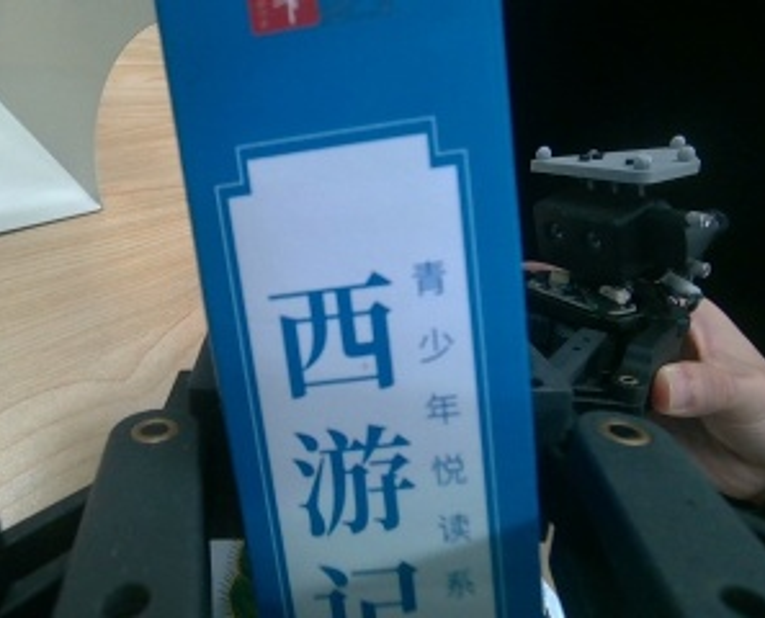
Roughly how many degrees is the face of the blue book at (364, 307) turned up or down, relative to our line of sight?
14 deg down

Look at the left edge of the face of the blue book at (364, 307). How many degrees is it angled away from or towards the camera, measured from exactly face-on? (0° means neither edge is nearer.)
3 deg towards

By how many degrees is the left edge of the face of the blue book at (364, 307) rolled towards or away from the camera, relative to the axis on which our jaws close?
4 deg away

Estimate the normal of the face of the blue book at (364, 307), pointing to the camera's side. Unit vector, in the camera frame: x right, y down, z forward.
[0.08, 0.24, -0.97]

